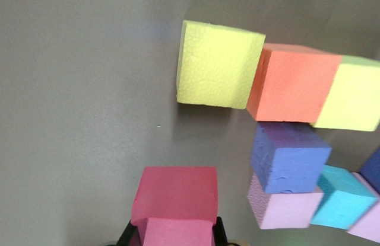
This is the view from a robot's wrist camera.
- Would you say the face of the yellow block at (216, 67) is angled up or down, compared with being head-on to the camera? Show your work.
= Normal (right, down, forward): (0.08, 0.44, -0.89)
Result: down
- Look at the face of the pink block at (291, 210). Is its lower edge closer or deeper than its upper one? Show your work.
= Normal (right, down, forward): (0.06, 0.43, -0.90)
Result: deeper
